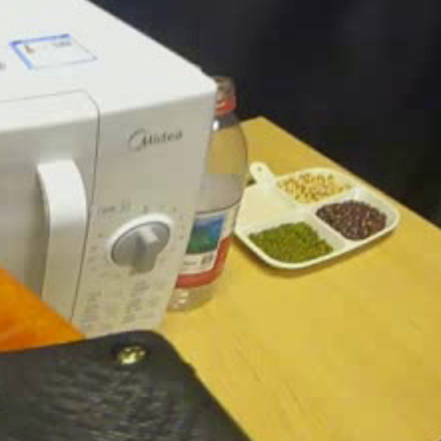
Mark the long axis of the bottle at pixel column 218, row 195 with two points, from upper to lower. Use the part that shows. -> column 234, row 77 and column 189, row 311
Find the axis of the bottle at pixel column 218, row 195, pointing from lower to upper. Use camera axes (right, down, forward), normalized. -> (0.11, -0.85, -0.52)
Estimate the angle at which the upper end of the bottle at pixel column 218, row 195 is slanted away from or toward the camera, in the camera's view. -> toward by 30 degrees
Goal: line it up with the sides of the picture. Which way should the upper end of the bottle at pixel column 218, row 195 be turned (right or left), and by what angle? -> turn it left by 11 degrees
